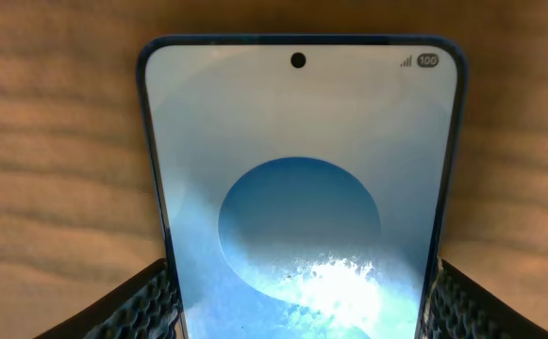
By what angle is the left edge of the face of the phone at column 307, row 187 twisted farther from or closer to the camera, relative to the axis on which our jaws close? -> farther by 1 deg
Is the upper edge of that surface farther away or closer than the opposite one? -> closer
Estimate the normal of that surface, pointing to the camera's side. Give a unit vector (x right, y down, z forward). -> [-0.12, 0.35, -0.93]
